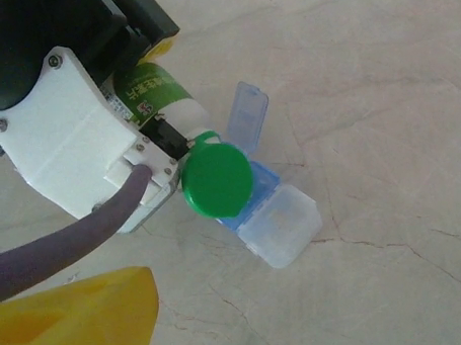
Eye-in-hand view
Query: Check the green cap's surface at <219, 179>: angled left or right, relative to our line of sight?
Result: Right
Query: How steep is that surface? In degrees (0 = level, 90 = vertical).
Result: 52 degrees
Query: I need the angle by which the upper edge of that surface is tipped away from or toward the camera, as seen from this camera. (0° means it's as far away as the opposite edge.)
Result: Toward by 5 degrees
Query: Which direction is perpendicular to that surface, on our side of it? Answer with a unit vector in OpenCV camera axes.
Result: (0.23, 0.07, -0.97)
